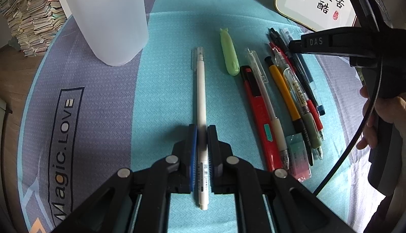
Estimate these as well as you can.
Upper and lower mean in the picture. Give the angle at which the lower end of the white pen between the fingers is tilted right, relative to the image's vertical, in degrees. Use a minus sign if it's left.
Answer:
2
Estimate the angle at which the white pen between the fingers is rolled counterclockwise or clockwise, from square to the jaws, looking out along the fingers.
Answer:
Counterclockwise by 2 degrees.
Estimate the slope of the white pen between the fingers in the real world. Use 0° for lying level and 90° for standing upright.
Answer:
0 degrees.
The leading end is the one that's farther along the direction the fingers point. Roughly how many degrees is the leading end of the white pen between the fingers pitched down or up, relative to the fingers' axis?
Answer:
Up by 47 degrees.
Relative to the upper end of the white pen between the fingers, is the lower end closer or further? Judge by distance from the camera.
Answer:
Closer.
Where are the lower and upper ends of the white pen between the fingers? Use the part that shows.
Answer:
(204, 209) and (199, 47)
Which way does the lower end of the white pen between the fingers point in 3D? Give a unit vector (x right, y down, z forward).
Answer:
(0.03, 0.95, -0.32)
